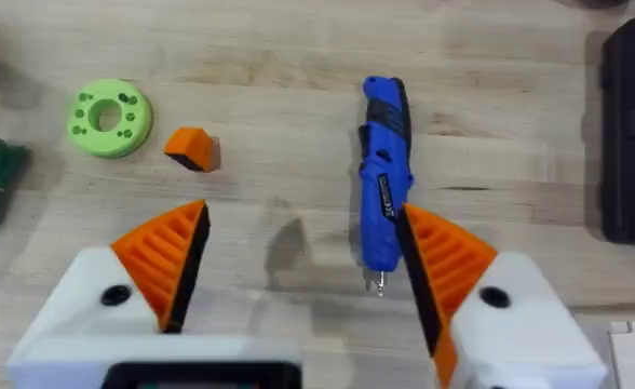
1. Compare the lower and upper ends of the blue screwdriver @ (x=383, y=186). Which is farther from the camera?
Upper
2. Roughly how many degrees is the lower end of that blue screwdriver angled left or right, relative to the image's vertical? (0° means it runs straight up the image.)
Left by 4°
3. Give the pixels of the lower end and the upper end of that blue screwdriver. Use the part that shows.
(x=375, y=294) and (x=391, y=77)
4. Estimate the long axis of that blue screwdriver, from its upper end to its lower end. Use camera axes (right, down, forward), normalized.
[-0.10, 0.98, -0.18]
